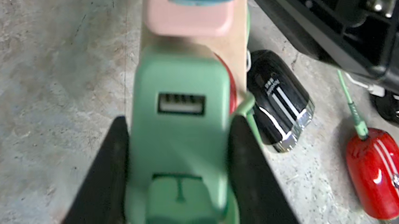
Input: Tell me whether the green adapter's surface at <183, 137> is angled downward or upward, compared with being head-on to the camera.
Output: Down.
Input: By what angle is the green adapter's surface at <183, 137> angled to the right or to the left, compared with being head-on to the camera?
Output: Right by 5°.
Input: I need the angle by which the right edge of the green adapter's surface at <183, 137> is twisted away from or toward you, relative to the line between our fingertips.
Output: Away by 4°.
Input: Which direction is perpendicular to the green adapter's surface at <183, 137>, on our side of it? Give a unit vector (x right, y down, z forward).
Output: (0.13, 0.31, -0.94)
